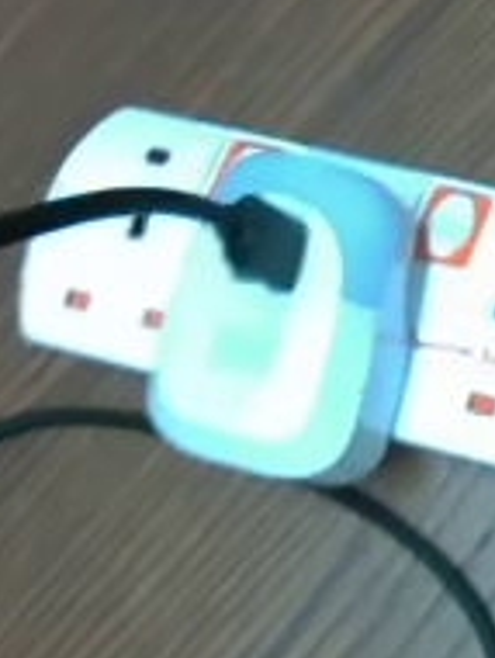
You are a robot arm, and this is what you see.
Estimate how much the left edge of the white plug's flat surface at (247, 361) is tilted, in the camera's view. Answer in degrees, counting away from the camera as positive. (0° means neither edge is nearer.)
24
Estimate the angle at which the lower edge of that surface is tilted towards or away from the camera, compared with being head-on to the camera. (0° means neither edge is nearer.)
3 degrees towards the camera
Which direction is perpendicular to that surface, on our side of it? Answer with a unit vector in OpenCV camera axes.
[-0.40, -0.07, -0.91]
